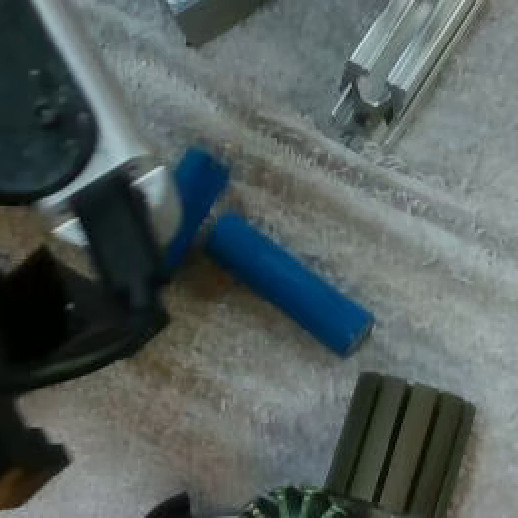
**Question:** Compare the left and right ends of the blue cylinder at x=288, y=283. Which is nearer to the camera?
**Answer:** The right end

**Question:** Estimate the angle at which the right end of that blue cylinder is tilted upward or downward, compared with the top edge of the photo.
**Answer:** Downward by 37°

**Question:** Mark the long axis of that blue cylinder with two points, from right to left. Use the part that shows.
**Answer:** x=363, y=340 and x=213, y=226

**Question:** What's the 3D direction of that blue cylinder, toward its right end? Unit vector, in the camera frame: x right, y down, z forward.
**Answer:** (0.74, 0.57, -0.35)

